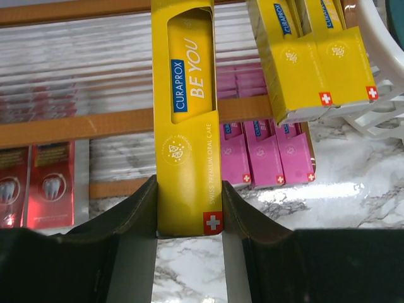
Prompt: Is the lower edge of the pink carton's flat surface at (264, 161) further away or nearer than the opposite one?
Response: nearer

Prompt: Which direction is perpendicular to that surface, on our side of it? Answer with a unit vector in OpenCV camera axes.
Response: x=-0.05, y=-0.26, z=-0.97

